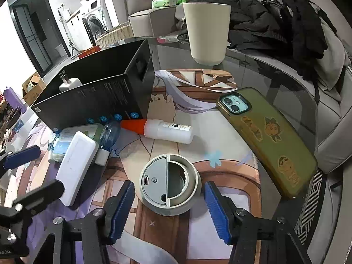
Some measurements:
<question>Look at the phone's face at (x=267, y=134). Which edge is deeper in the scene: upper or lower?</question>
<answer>The upper edge</answer>
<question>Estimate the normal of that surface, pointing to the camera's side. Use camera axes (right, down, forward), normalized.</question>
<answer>(-0.08, -0.59, -0.80)</answer>
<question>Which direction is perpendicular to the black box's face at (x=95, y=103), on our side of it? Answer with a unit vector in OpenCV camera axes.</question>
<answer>(-0.01, 0.79, -0.61)</answer>
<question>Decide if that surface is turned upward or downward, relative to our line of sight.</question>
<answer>Downward</answer>
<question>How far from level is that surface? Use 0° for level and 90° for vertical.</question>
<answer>90°</answer>
